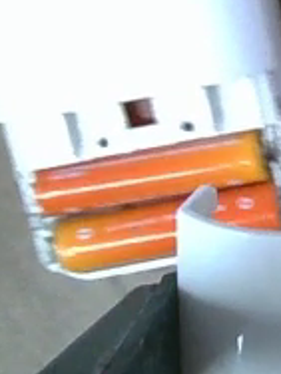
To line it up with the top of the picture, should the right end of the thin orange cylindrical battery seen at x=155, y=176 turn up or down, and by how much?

Turn it 10 degrees down

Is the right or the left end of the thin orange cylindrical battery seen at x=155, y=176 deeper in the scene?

The left end

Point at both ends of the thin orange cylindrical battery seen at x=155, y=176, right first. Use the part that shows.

x=265, y=155 and x=34, y=198

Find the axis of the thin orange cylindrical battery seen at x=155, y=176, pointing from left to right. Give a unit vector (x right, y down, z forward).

x=0.93, y=-0.16, z=-0.32

